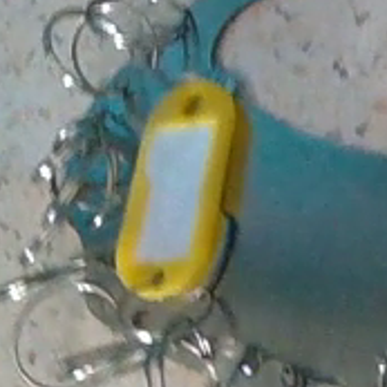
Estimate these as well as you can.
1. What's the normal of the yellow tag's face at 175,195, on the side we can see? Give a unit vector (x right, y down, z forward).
[-0.53, -0.36, -0.77]
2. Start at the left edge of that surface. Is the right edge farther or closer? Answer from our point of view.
closer
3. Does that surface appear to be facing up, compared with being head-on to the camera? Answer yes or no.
yes
